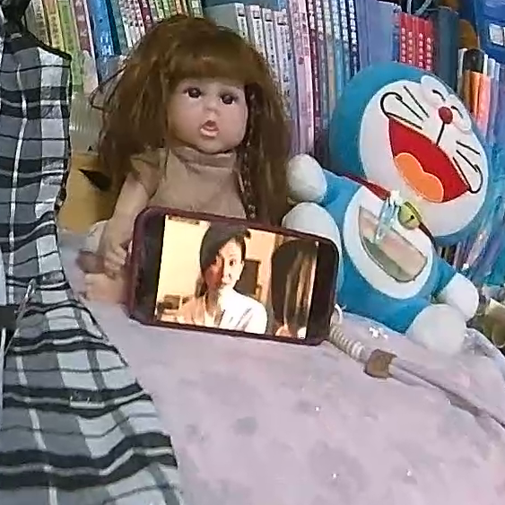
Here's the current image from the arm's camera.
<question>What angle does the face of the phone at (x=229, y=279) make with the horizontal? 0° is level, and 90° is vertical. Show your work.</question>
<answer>Normal (right, down, forward): [0.42, 0.10, -0.90]
Up: [0.23, -0.95, -0.19]
Result: 80°</answer>
